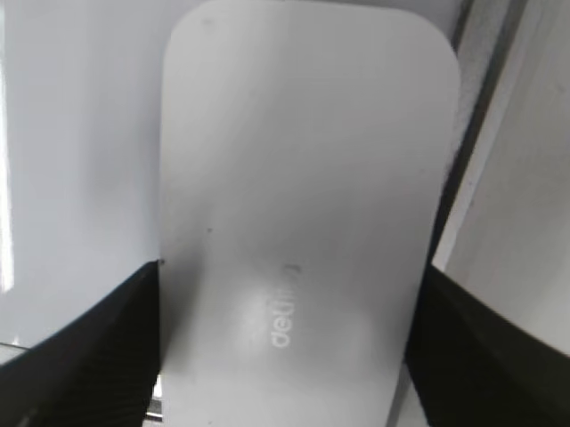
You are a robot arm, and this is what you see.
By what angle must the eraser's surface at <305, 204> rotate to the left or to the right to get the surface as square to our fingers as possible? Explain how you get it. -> Normal (right, down, forward): x=-0.01, y=0.28, z=-0.96
Fingers: x=-0.02, y=-0.45, z=0.89
Result: turn it 2 deg right
